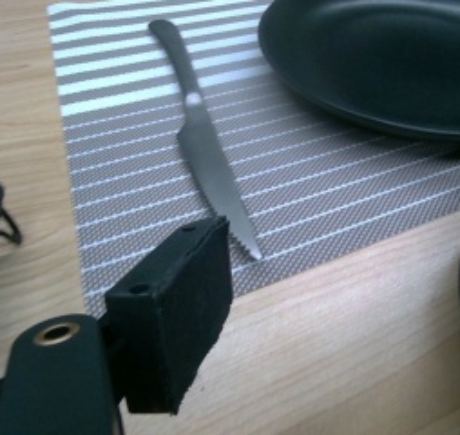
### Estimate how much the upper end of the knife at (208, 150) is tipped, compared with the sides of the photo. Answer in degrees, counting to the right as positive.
-18

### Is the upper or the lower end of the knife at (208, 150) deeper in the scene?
The upper end

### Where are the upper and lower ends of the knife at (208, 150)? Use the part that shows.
(164, 18) and (246, 263)

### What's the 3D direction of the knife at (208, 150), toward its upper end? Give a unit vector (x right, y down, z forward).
[-0.23, -0.72, 0.65]

